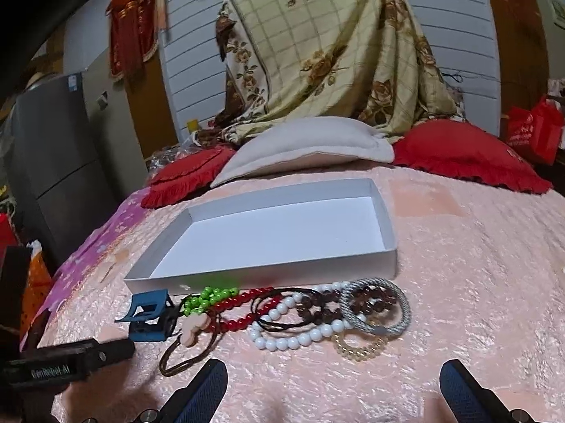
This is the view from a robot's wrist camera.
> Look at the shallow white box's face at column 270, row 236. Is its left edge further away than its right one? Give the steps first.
Normal (right, down, forward): x=-0.22, y=-0.89, z=-0.40
Result: Yes.
